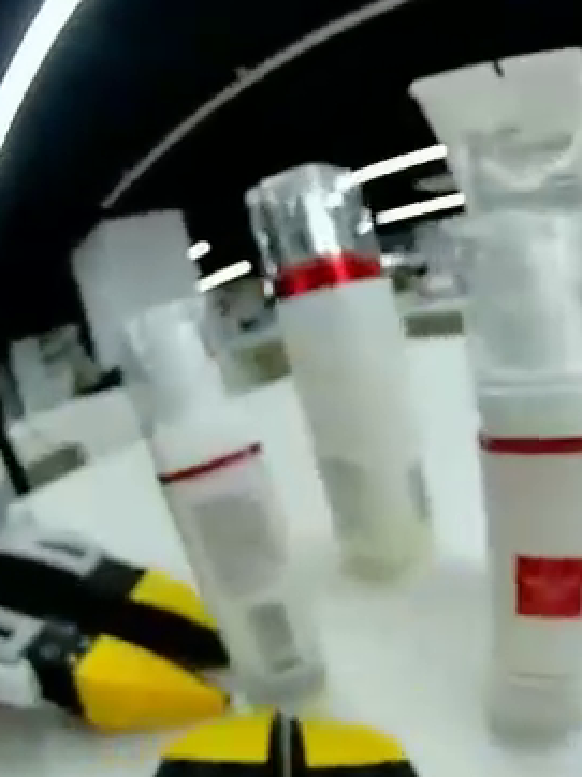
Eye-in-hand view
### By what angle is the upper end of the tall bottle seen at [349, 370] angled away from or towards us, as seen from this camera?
6 degrees towards us

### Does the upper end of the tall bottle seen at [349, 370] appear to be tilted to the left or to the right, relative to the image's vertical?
to the left

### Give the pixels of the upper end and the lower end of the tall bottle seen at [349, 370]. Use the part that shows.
[294, 167] and [390, 579]

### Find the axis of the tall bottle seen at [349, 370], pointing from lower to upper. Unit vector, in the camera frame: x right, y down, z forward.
[-0.24, -0.97, -0.10]

